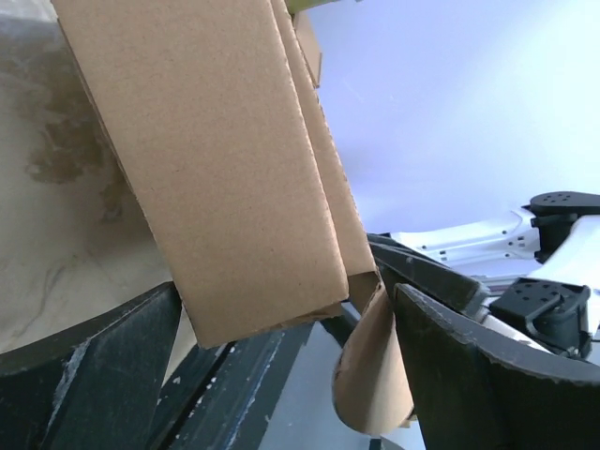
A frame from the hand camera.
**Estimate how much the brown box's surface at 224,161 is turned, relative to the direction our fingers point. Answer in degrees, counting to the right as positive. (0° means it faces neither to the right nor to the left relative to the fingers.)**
7

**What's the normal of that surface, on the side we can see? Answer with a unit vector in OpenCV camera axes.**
[0.10, 0.16, -0.98]

